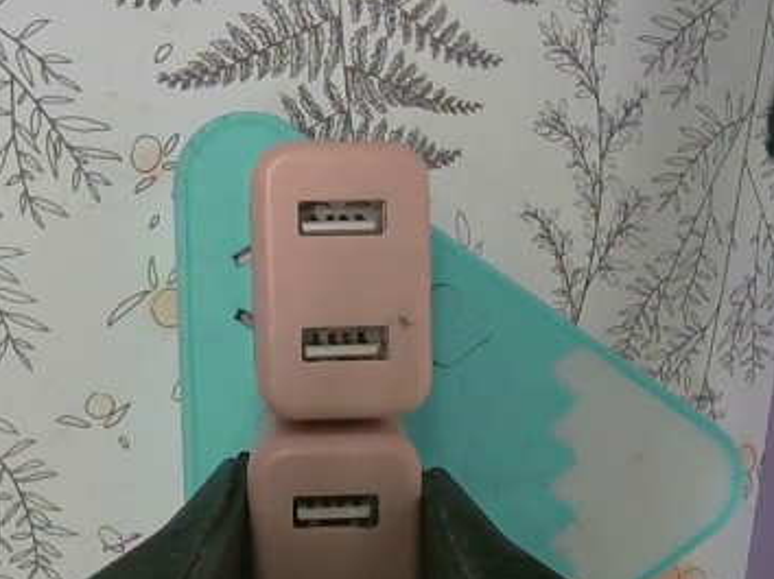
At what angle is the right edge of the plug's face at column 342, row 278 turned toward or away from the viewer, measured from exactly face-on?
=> 6 degrees away
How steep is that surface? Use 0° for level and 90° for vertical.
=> 12 degrees
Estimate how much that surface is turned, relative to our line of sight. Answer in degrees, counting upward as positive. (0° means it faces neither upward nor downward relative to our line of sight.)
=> 4
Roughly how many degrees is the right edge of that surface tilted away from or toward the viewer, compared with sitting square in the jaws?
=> 7 degrees away
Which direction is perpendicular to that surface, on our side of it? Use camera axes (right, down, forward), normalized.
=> (0.16, -0.06, -0.99)
